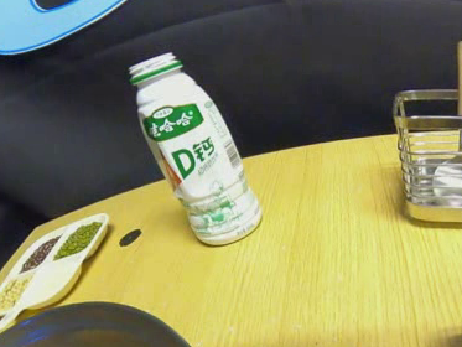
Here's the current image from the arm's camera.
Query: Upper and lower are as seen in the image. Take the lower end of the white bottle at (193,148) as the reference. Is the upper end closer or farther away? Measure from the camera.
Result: closer
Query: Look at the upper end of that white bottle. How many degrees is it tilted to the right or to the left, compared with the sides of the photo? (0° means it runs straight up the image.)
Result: 24 deg to the left
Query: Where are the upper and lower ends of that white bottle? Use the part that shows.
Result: (154,57) and (234,241)
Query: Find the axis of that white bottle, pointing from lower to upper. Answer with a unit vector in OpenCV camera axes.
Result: [-0.32, -0.91, -0.27]
